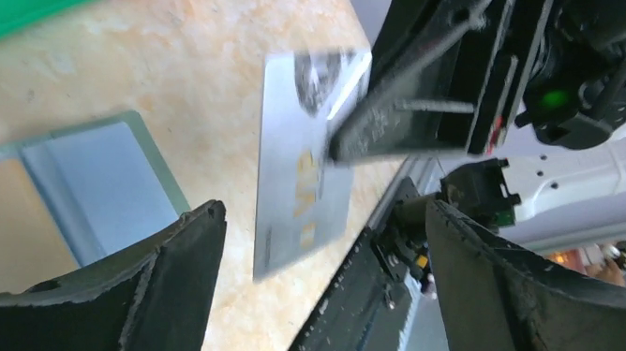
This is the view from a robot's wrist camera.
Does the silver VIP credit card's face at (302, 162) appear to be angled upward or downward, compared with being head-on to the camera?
downward
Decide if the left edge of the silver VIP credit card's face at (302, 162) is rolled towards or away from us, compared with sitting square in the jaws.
towards us
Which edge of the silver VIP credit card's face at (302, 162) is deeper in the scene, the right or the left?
the right edge
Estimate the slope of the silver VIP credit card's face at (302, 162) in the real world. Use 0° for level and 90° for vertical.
37 deg
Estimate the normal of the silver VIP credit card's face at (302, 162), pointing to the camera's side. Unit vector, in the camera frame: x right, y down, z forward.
[0.73, 0.33, -0.60]
